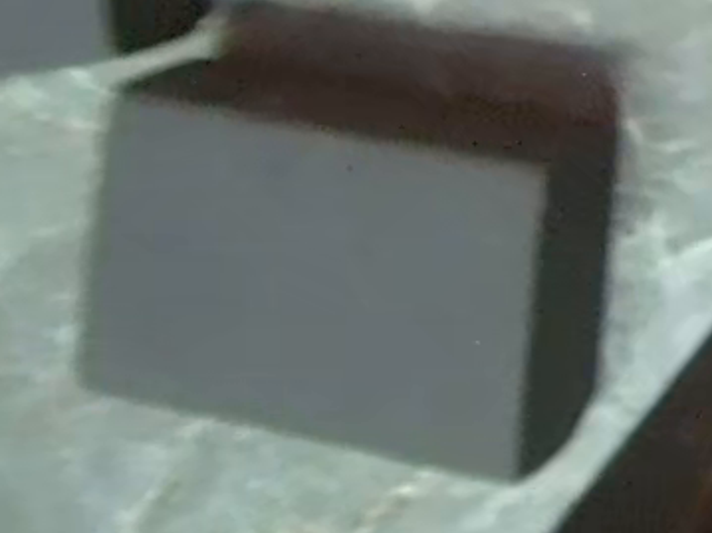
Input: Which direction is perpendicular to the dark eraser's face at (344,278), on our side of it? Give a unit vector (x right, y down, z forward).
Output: [-0.66, 0.33, -0.68]
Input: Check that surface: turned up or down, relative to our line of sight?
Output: down
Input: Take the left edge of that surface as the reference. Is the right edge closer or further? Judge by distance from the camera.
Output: closer
